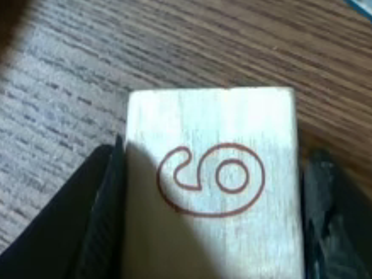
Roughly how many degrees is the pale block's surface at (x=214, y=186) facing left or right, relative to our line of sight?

Left by 4 degrees.

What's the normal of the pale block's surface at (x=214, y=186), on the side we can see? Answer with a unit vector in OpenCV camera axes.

(-0.12, -0.16, -0.98)

